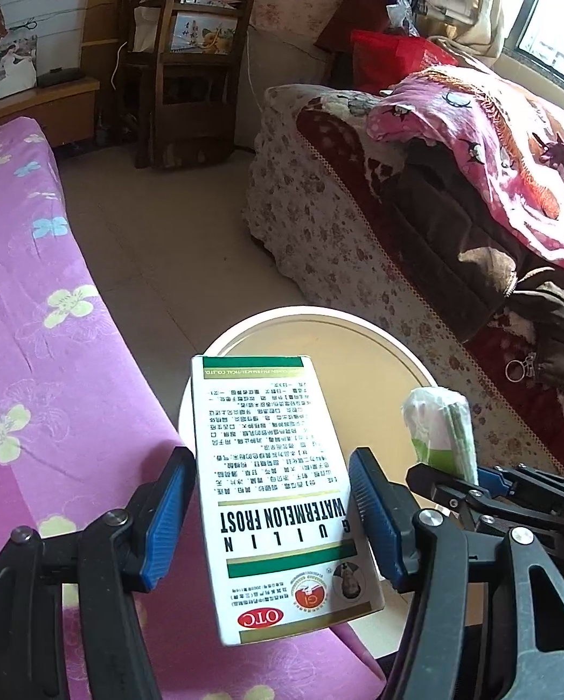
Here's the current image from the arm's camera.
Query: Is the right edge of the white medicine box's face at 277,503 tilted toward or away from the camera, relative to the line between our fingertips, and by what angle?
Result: away from the camera by 10 degrees
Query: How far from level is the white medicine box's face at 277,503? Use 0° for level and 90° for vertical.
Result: 6 degrees
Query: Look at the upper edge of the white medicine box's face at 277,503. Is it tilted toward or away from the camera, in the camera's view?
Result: away from the camera
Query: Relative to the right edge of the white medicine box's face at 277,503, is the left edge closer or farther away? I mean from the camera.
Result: closer
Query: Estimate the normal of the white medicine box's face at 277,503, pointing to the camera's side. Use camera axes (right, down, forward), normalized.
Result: x=0.22, y=-0.66, z=-0.72
